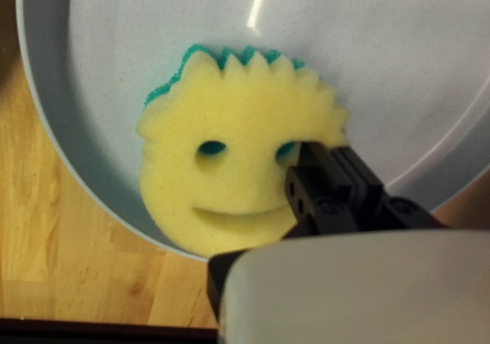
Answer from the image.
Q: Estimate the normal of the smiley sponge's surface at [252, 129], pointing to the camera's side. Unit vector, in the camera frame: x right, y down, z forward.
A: x=0.24, y=0.44, z=-0.87
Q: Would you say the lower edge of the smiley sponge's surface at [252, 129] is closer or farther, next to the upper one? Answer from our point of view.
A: Farther.
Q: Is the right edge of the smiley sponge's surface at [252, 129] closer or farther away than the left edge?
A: Farther away.
